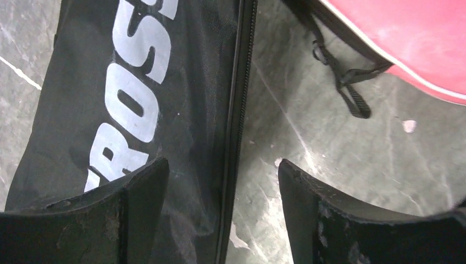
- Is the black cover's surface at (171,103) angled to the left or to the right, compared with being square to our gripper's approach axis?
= left
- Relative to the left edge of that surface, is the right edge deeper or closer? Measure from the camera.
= closer
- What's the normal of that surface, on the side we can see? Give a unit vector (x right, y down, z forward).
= x=-0.36, y=0.20, z=-0.91
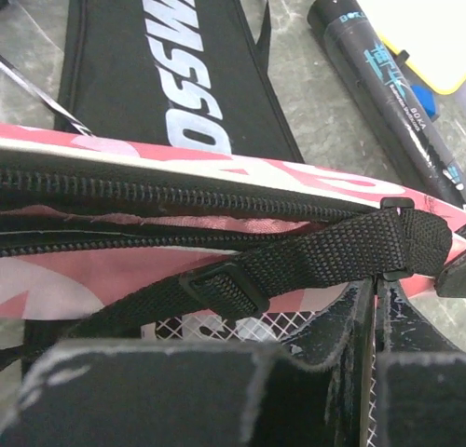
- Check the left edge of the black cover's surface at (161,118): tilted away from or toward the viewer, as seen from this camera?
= toward
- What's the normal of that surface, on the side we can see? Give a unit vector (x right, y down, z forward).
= x=0.32, y=-0.46, z=-0.83
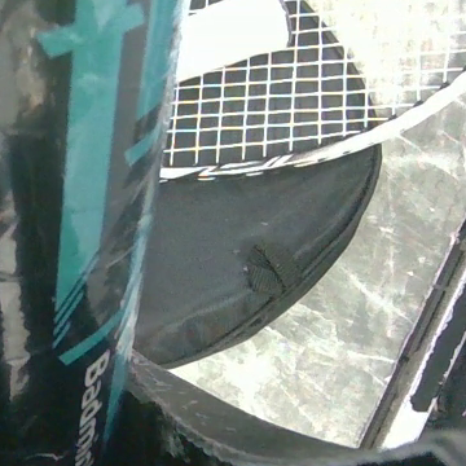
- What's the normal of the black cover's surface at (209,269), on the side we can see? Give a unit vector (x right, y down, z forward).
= x=0.01, y=-0.23, z=-0.97
